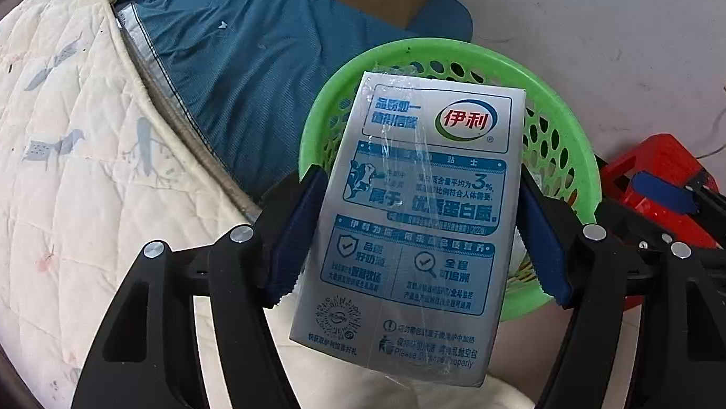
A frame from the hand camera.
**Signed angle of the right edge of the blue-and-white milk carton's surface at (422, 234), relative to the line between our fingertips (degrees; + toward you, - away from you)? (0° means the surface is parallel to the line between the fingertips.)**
8

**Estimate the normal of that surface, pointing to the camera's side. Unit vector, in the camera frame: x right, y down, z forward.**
[-0.27, -0.23, -0.94]

